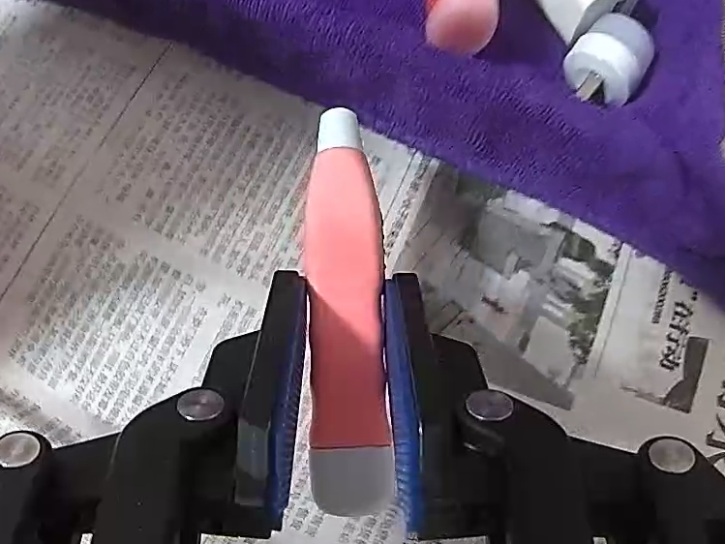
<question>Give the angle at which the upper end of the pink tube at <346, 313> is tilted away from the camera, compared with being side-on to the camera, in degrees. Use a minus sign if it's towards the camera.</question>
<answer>10</answer>
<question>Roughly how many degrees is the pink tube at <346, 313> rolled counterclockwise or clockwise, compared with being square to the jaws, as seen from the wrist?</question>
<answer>3 degrees counterclockwise</answer>
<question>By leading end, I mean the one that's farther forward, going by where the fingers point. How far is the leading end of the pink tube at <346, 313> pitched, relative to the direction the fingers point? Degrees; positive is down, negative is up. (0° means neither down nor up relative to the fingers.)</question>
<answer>-50</answer>
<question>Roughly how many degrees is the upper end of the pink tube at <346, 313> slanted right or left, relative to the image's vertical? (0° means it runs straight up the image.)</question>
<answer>2 degrees left</answer>
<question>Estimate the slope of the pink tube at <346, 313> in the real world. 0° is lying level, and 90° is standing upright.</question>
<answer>4 degrees</answer>
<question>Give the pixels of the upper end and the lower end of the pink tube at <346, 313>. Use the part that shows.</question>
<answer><339, 108> and <354, 515></answer>
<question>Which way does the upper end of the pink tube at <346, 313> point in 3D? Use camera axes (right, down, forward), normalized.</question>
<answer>x=-0.05, y=-0.98, z=0.22</answer>
